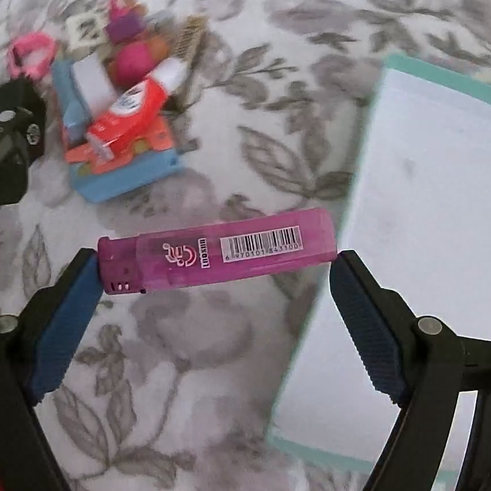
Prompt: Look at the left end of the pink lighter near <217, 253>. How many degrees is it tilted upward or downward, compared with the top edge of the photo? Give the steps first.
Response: Ends: left <99, 268>; right <334, 229>
Result: 9 degrees down

